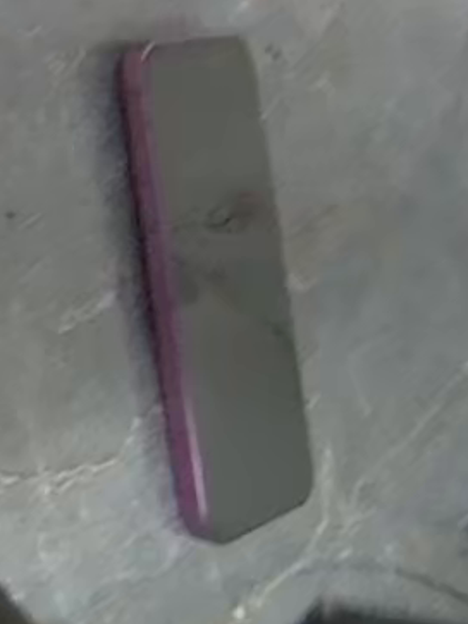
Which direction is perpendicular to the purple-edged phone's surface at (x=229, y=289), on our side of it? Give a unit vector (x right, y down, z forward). (0.90, 0.04, -0.44)
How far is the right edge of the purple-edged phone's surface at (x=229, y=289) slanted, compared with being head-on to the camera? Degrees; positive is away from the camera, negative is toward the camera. 64
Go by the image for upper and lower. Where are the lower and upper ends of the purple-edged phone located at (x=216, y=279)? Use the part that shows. (x=259, y=548) and (x=178, y=37)
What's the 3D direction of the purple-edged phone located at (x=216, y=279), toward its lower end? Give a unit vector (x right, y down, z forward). (0.06, 0.98, 0.21)
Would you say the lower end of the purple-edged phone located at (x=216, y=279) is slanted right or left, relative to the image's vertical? right
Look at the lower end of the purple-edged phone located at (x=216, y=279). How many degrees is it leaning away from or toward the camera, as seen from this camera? away from the camera by 11°
